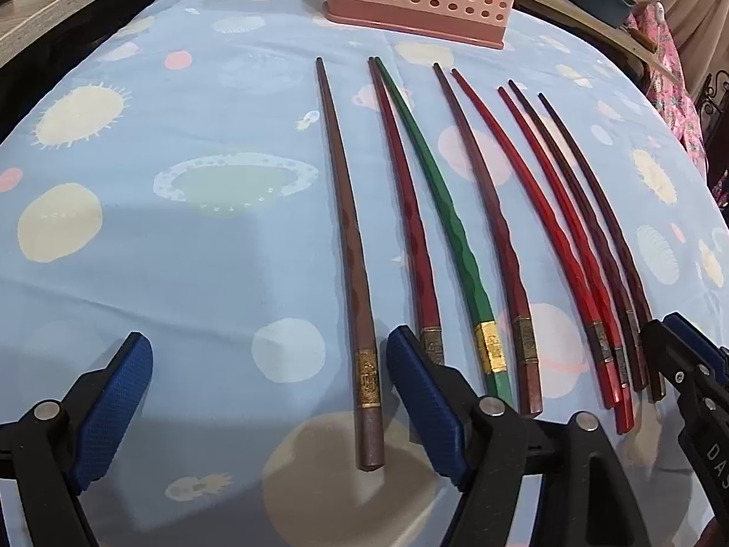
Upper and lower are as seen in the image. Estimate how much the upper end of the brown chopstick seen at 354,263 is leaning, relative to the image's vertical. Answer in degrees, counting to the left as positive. 7
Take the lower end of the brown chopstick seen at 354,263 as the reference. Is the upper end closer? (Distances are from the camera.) nope
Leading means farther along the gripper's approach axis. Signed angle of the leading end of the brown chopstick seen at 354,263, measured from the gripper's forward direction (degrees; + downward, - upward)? -38
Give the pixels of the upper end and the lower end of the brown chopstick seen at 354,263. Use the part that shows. 317,57 and 371,470
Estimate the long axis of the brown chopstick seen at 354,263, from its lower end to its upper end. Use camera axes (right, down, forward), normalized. (-0.13, -0.86, 0.49)
